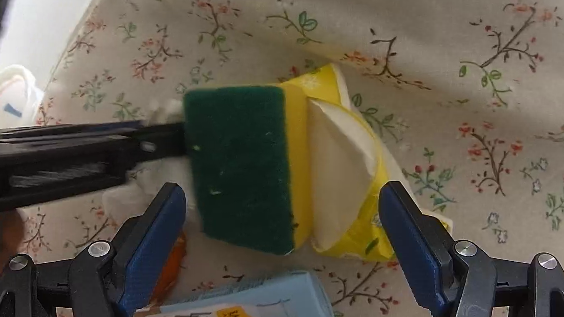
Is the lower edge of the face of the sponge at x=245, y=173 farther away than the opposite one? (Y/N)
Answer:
Y
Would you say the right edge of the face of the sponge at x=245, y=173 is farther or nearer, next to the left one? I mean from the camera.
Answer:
nearer
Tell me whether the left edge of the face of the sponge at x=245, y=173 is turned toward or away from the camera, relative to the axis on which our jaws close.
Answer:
away
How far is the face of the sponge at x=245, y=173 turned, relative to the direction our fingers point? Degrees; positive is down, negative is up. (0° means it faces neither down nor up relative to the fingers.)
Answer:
-11
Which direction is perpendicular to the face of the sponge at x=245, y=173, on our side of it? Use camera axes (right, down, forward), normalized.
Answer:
(-0.35, 0.25, -0.90)
